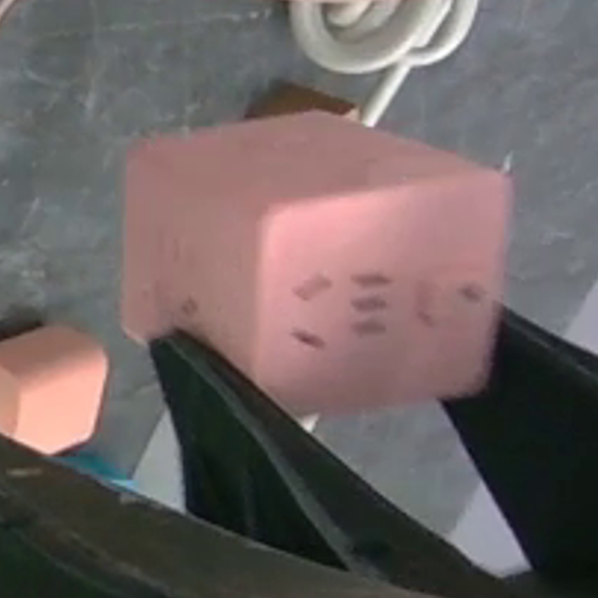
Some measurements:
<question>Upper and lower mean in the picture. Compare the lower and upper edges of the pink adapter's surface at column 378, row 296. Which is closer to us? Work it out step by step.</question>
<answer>Normal (right, down, forward): x=0.55, y=0.41, z=-0.72
Result: the upper edge</answer>
